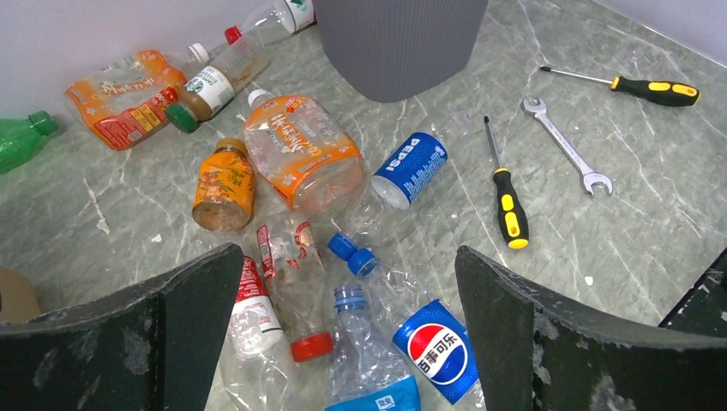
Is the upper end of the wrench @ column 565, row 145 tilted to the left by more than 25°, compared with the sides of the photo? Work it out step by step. Ends: upper column 526, row 96; lower column 606, row 197
Result: yep
